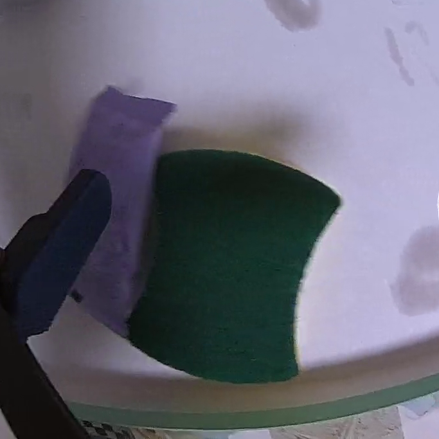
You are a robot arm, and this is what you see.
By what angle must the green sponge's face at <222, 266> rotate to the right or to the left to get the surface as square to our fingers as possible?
turn it 3° right
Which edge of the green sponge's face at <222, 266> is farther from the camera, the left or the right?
left
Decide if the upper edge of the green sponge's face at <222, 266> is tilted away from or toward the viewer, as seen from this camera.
toward
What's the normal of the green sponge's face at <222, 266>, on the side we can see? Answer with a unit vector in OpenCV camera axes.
(-0.16, 0.12, -0.98)
